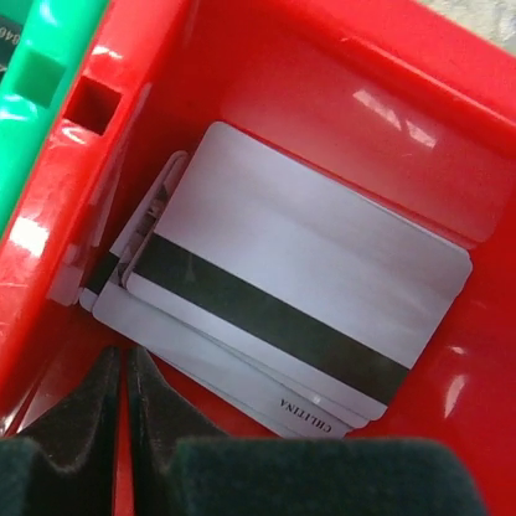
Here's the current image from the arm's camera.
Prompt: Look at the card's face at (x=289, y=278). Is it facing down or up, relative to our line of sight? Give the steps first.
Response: Normal (right, down, forward): [0.22, 0.10, -0.97]
Result: Down

